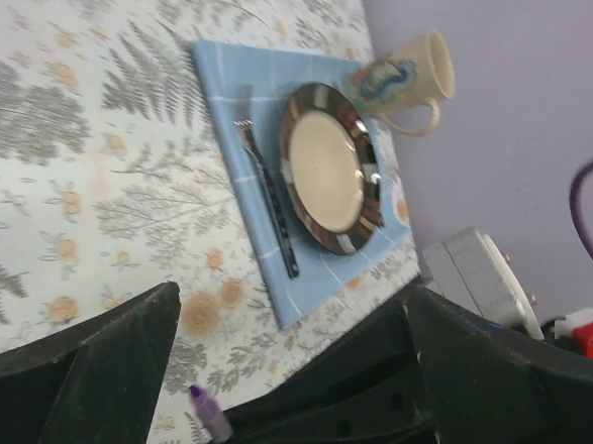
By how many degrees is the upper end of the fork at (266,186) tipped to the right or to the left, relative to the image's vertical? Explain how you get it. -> Ends: upper (232,89); lower (297,276)
Result: 19 degrees left.
